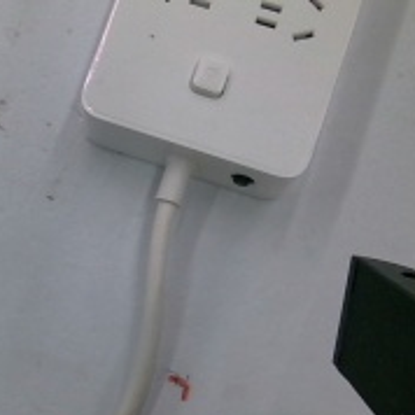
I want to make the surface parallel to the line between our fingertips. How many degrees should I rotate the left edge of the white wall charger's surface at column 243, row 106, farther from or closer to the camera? Turn it closer to the camera by 3 degrees
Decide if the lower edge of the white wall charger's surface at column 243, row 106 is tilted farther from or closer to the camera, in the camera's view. Closer to the camera
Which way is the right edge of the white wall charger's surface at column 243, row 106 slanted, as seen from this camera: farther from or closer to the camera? Farther from the camera
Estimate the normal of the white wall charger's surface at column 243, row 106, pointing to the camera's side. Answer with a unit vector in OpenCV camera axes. [0.15, -0.23, -0.96]
